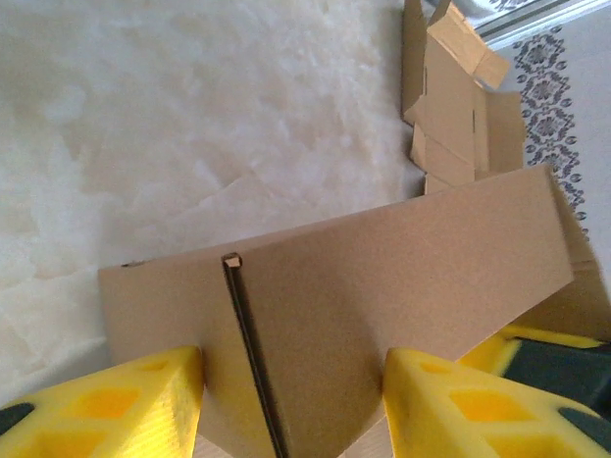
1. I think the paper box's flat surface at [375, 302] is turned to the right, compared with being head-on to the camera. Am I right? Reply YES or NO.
YES
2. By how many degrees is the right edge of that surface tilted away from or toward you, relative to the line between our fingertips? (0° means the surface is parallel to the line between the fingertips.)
away by 36 degrees
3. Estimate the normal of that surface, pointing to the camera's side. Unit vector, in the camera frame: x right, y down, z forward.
(0.62, -0.12, -0.78)
